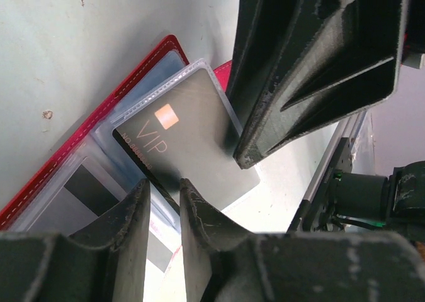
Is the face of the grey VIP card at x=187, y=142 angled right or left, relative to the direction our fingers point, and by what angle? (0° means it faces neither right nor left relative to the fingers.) Right by 18°
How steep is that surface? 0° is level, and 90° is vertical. 32°
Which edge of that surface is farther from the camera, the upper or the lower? The lower edge
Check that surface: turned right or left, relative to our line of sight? Right
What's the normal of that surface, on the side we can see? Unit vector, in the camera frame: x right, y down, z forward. (0.42, 0.41, -0.81)
